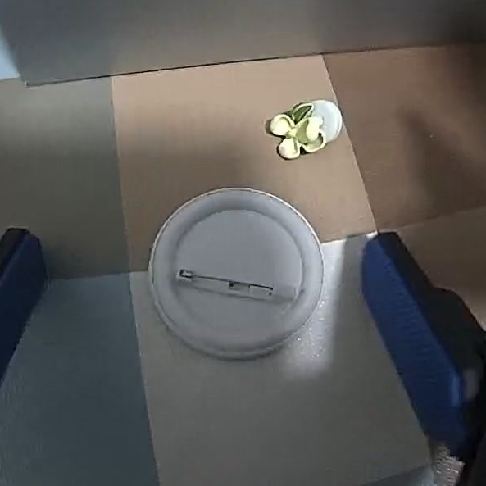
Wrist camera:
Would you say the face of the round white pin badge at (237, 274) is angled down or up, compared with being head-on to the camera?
Up

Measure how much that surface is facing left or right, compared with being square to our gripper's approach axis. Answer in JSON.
{"direction": "right", "degrees": 1}

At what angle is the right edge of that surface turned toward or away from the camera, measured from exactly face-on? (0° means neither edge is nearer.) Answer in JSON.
{"direction": "away", "degrees": 6}

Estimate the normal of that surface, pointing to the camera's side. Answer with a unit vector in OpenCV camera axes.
[0.11, -0.24, -0.97]

